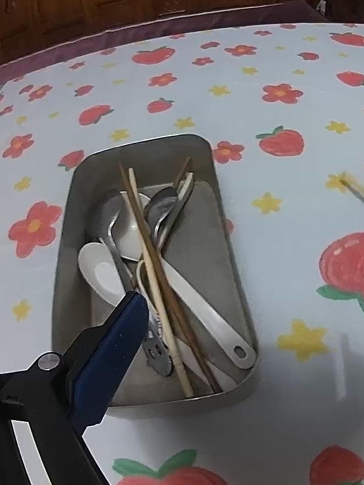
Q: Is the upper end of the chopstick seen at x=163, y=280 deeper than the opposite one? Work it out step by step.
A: Ends: upper x=120, y=162; lower x=219, y=393
Axis, lower to upper (right, down, forward): (-0.36, -0.79, 0.49)
Result: Yes
